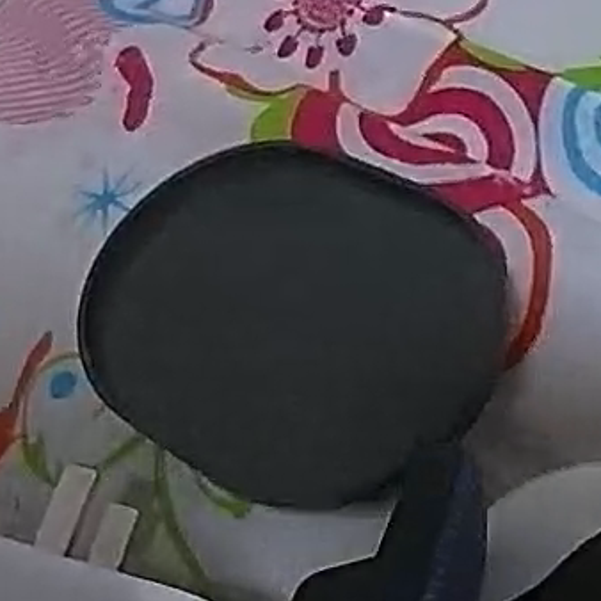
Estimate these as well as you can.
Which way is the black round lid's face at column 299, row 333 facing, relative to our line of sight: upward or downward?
up
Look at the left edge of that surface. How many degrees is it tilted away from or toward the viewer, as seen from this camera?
away by 26°
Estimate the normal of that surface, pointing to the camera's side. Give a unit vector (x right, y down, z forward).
x=-0.37, y=-0.53, z=-0.76
